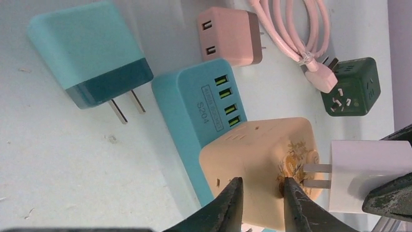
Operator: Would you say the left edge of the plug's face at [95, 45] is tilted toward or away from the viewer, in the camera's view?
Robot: toward
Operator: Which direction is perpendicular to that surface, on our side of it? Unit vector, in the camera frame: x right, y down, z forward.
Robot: [0.56, -0.05, -0.83]
